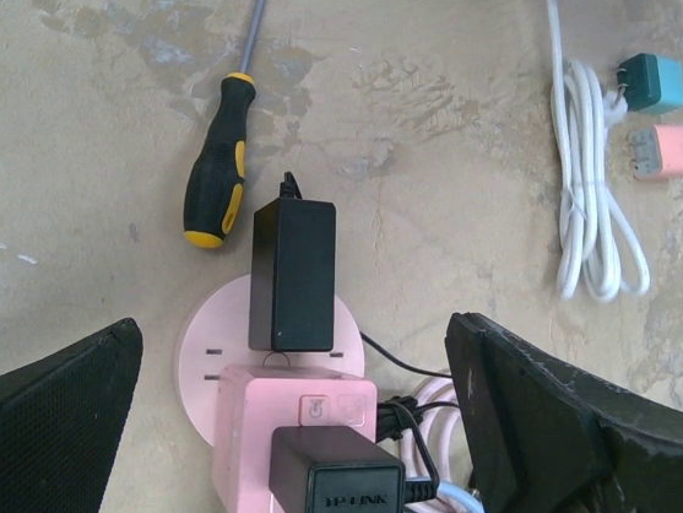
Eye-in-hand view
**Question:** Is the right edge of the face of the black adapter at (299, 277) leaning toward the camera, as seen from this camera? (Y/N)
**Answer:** N

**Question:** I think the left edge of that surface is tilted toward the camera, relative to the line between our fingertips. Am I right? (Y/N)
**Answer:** Y

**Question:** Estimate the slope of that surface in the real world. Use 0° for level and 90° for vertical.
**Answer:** 1 degree

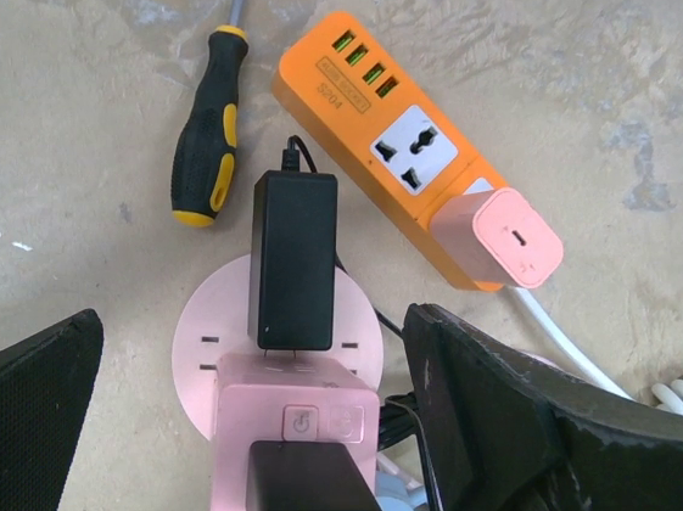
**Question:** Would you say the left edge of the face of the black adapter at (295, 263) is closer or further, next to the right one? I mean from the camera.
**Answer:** closer

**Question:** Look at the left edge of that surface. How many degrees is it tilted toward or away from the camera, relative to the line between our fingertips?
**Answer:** toward by 7 degrees

